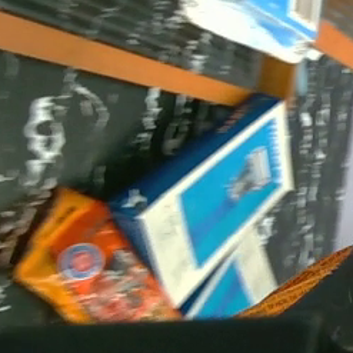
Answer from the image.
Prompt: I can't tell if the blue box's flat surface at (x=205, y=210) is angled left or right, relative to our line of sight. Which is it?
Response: right

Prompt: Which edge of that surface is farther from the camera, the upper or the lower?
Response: lower

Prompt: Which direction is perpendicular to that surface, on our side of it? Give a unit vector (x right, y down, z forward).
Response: (0.76, 0.27, -0.59)

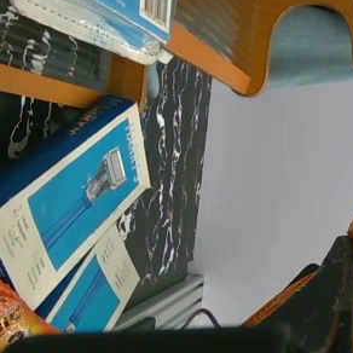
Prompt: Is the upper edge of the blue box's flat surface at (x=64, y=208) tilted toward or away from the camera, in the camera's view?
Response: toward

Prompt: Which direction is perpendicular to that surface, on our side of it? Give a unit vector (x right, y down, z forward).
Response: (0.89, 0.23, -0.40)

